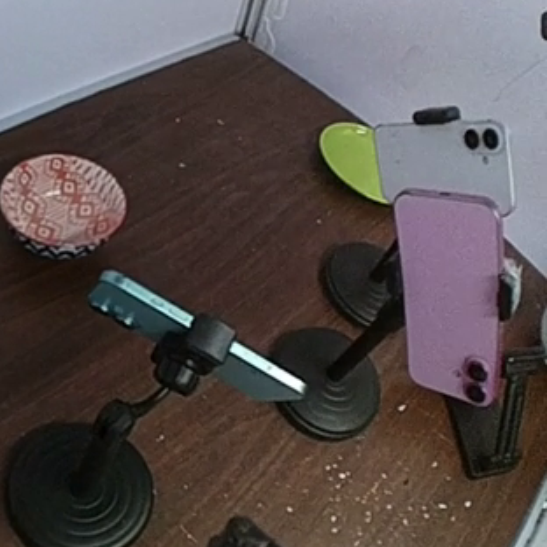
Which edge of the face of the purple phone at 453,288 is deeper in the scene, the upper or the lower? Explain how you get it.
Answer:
Normal (right, down, forward): x=-0.62, y=0.50, z=-0.61
Result: Lower
